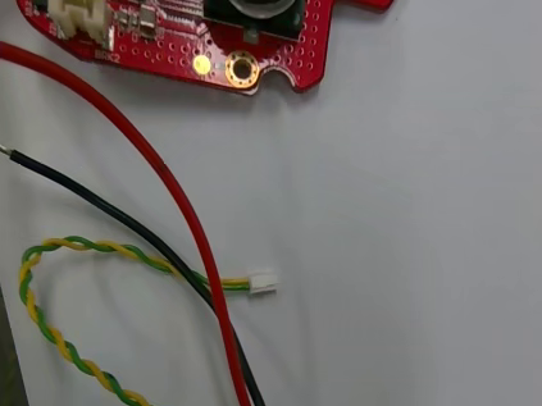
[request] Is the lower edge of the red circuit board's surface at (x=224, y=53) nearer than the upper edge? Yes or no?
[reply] Yes.
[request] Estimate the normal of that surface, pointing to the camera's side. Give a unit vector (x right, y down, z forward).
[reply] [0.14, -0.09, -0.99]
